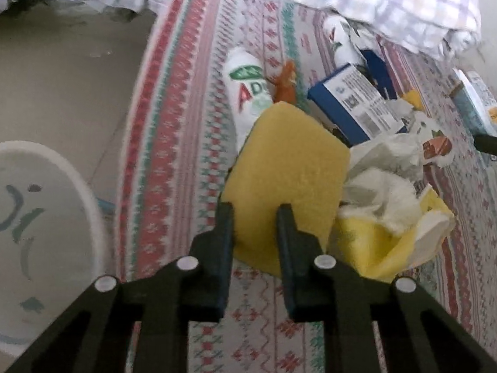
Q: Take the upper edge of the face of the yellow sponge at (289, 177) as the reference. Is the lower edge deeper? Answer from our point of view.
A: No.
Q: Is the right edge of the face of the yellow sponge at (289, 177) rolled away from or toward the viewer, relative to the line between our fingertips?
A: Away.
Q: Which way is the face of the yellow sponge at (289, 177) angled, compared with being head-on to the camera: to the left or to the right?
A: Right.
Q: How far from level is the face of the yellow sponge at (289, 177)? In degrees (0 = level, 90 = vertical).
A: 14 degrees.
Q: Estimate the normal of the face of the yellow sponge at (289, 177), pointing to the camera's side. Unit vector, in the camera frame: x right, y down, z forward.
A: (0.38, -0.20, -0.90)
